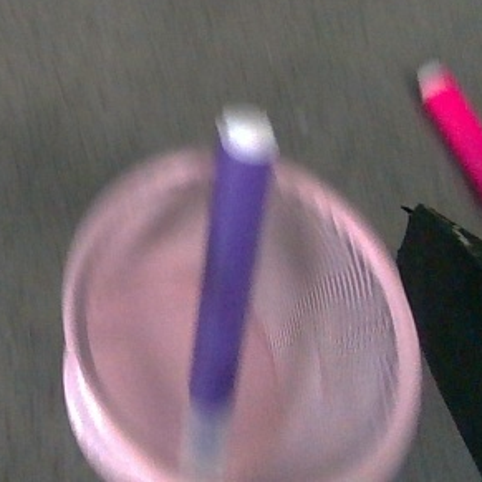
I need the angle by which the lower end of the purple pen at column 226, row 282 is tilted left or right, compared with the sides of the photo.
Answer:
Left by 8 deg.
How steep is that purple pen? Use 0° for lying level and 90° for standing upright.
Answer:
52 deg.
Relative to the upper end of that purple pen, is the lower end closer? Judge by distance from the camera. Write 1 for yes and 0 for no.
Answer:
0
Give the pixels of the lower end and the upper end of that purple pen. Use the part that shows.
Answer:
column 198, row 478 and column 251, row 107
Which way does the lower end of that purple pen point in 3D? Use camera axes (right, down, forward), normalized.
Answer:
[-0.15, 0.88, 0.45]
